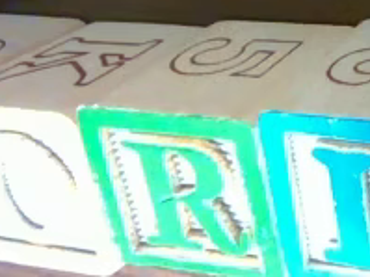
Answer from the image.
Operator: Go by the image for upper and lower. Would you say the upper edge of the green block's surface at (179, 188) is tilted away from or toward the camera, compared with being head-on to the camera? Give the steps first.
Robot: Normal (right, down, forward): (-0.58, 0.53, -0.62)
Result: Toward.
